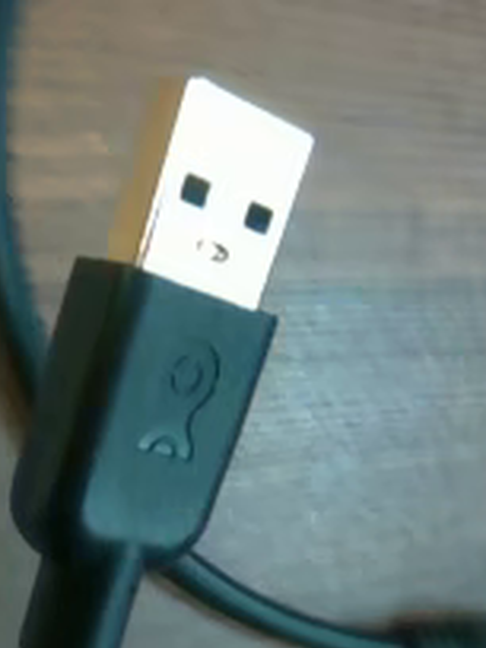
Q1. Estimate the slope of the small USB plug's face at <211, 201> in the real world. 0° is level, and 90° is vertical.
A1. 17 deg.

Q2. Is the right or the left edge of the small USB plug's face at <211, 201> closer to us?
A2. The left edge.

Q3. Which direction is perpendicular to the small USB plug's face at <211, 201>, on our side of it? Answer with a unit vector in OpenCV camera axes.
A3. [0.45, 0.06, -0.89]

